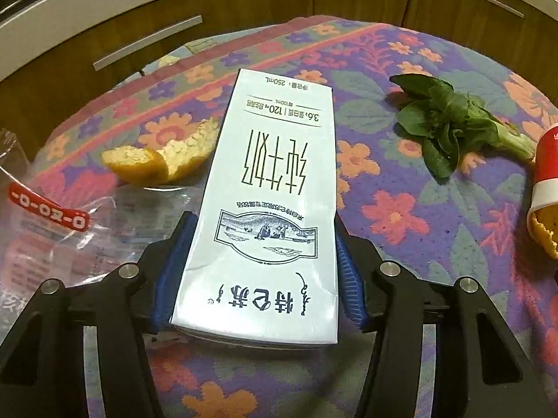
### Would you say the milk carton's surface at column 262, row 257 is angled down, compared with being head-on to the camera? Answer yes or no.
no

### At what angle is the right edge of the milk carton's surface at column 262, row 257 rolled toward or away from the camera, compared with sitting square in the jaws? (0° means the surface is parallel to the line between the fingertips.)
7 deg away

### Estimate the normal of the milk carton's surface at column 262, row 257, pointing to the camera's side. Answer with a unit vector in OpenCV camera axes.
[0.18, -0.50, -0.85]

